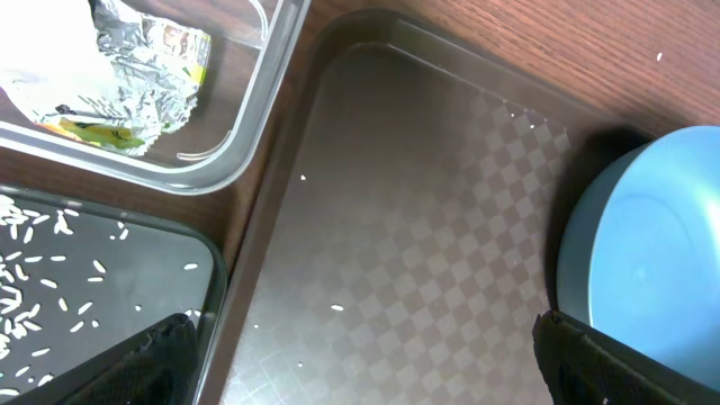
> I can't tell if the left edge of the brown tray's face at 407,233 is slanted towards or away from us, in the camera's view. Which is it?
Towards.
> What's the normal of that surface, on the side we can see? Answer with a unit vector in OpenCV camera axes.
[0.27, -0.02, -0.96]
